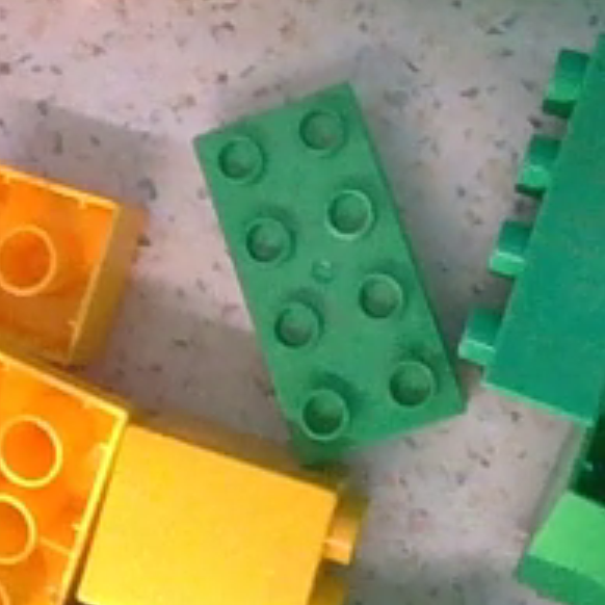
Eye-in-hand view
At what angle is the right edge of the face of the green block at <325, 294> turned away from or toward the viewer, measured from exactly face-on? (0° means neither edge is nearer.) 8 degrees toward
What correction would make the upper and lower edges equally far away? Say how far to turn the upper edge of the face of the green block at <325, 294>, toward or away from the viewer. 0 degrees
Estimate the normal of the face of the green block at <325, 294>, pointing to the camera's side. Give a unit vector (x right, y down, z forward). x=-0.15, y=0.00, z=-0.99
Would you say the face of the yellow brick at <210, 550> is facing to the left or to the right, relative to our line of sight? left
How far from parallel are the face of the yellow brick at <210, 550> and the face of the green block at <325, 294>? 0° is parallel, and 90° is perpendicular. 2 degrees
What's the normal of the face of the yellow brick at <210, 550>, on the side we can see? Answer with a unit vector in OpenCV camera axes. x=-0.14, y=-0.02, z=-0.99
